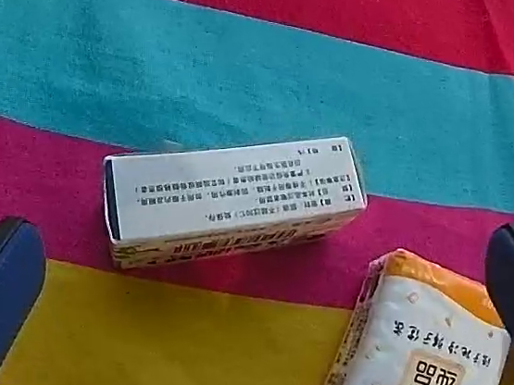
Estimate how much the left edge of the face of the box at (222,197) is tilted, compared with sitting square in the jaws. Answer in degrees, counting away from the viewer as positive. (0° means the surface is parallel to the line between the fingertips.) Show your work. Normal (right, down, forward): x=0.23, y=-0.28, z=-0.93
Line between the fingertips: x=1.00, y=0.00, z=0.00
Result: -13
